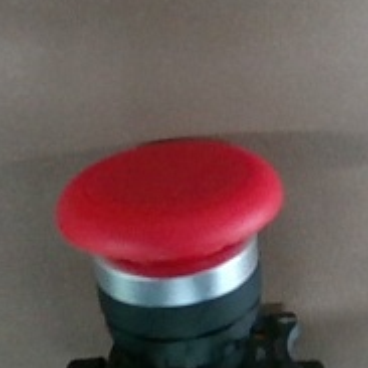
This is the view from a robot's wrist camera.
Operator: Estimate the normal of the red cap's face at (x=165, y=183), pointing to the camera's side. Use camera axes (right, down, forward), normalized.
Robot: [-0.08, -0.83, -0.56]
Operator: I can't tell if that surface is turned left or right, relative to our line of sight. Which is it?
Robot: Left.
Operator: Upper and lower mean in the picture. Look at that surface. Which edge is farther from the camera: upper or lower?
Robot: Upper.
